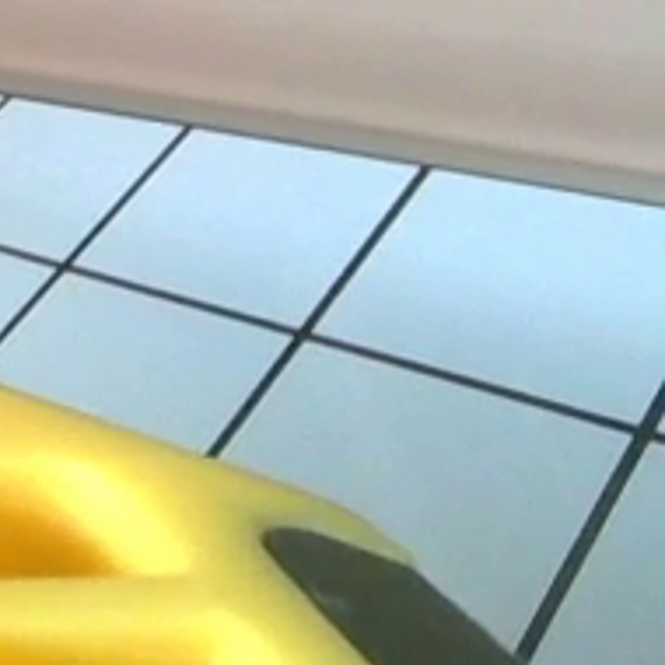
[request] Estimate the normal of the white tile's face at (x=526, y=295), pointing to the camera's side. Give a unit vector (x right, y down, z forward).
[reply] [-0.18, -0.72, -0.66]
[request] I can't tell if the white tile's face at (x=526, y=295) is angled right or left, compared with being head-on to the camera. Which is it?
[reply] left
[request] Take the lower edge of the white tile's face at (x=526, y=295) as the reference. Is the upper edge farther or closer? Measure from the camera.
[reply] farther
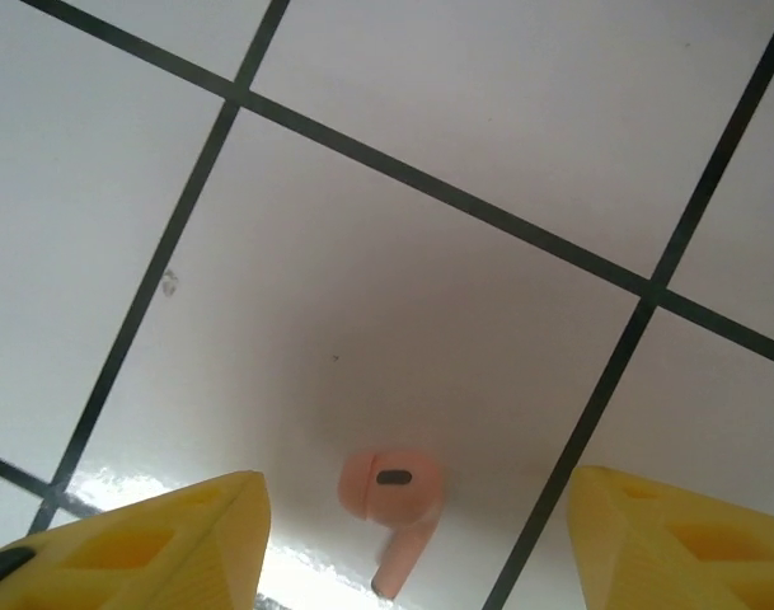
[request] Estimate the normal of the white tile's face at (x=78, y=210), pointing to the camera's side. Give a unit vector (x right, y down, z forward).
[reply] [-0.09, 0.01, -1.00]
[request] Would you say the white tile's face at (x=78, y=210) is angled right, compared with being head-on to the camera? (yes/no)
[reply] no
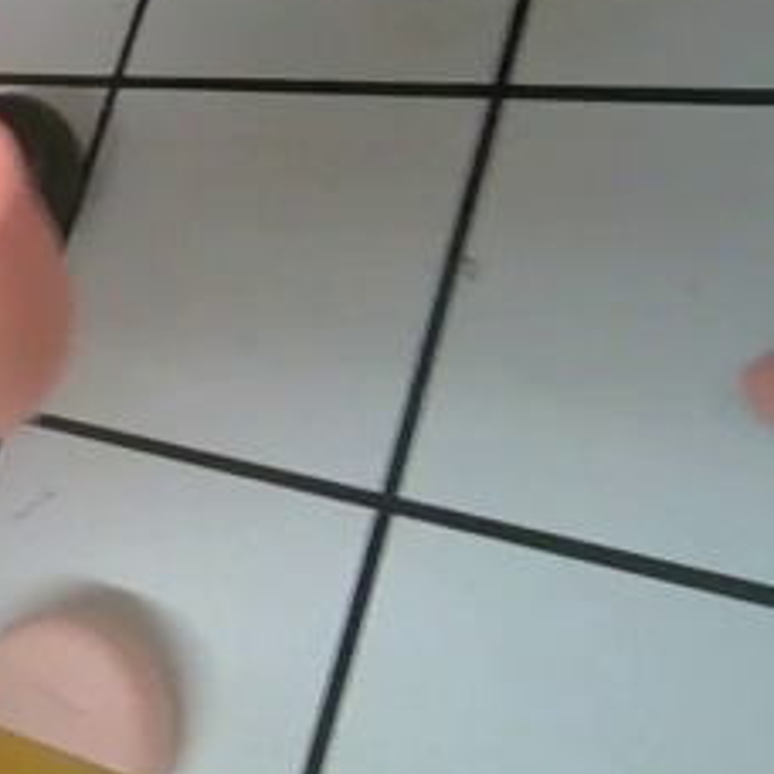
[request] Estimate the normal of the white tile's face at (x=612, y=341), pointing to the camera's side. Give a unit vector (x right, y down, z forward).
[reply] [-0.28, -0.32, -0.91]
